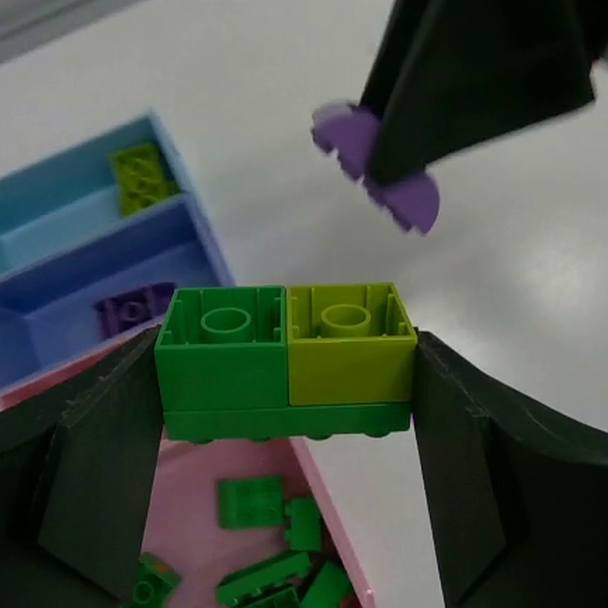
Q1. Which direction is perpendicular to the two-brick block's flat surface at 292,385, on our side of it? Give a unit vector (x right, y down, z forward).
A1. (0.06, 0.49, -0.87)

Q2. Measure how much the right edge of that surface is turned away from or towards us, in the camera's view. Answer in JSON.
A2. {"direction": "away", "degrees": 3}

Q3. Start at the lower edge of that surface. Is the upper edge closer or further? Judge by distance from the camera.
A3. Closer

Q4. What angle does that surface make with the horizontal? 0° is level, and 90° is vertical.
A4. 42°

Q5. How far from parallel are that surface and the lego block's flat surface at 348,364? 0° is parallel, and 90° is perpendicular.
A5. 1°

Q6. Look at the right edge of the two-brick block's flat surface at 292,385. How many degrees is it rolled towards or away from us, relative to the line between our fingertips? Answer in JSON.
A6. {"direction": "away", "degrees": 4}

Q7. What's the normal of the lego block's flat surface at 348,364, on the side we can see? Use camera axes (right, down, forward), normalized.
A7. (0.06, 0.48, -0.88)

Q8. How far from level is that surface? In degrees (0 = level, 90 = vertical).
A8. 41°

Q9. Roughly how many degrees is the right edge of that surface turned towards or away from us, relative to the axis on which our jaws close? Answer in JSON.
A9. {"direction": "away", "degrees": 4}

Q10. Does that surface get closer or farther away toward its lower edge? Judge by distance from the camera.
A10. Farther away

